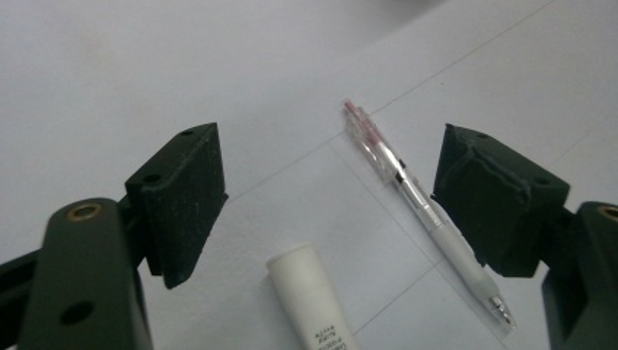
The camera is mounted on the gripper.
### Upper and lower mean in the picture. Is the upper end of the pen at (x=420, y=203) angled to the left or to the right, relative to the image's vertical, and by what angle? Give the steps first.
Ends: upper (x=342, y=104); lower (x=516, y=326)
Result: 38° to the left

